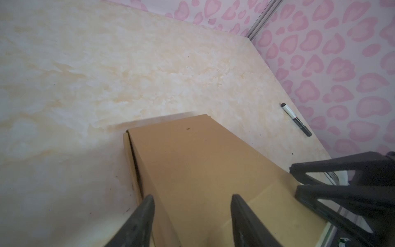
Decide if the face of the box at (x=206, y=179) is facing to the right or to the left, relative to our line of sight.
Right.

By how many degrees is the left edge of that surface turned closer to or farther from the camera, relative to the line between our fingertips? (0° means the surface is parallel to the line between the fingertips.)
Closer by 7 degrees.

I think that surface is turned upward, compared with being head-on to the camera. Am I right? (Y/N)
Y

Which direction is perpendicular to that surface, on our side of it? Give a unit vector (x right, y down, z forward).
(0.13, -0.88, -0.45)

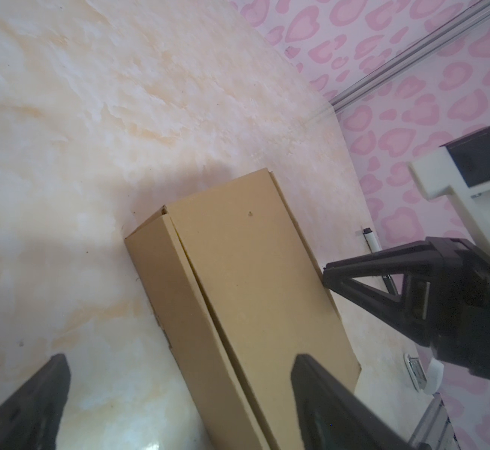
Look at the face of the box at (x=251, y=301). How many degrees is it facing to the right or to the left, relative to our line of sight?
Right by 53 degrees.

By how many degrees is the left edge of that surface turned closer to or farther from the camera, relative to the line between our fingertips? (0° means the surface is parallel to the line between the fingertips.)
Closer by 37 degrees.

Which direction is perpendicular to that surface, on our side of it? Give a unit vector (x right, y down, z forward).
(0.77, -0.33, -0.54)

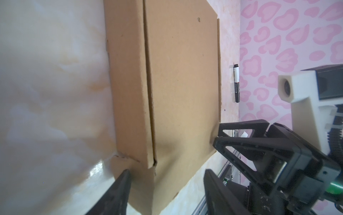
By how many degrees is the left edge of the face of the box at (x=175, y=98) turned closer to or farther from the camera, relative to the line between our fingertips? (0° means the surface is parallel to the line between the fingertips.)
Closer by 48 degrees.

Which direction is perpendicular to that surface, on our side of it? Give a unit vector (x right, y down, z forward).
(0.78, 0.06, -0.62)

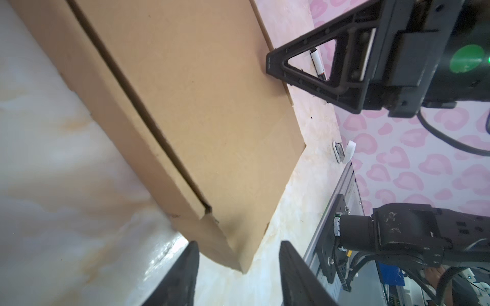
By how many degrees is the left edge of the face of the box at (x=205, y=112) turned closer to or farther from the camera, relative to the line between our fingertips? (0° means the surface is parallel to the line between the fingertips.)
Closer by 45 degrees.

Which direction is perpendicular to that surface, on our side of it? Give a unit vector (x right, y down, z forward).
(0.73, -0.16, -0.66)

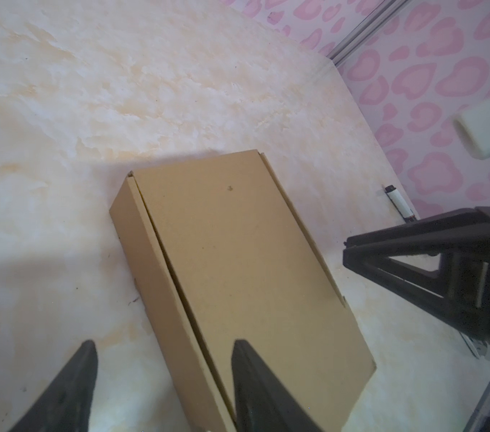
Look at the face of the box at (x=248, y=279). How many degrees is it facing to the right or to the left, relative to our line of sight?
Right by 45 degrees.

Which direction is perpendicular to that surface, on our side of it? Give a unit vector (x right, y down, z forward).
(0.68, -0.40, -0.62)

